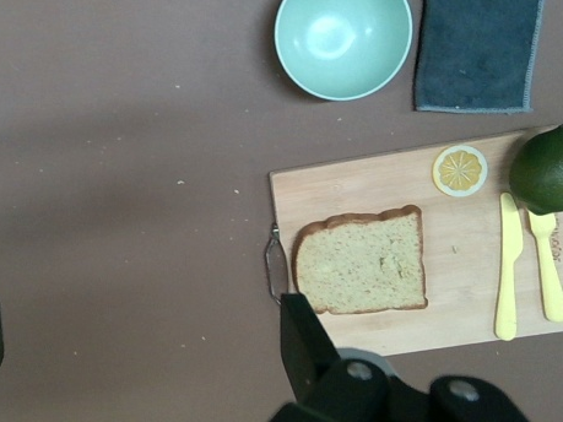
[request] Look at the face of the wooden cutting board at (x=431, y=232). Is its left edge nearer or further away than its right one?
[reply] Nearer
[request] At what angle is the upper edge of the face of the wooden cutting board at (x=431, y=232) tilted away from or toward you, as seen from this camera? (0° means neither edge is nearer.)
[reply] 22 degrees toward
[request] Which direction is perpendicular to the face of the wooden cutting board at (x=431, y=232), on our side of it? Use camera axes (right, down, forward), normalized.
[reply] [0.18, 0.31, -0.93]
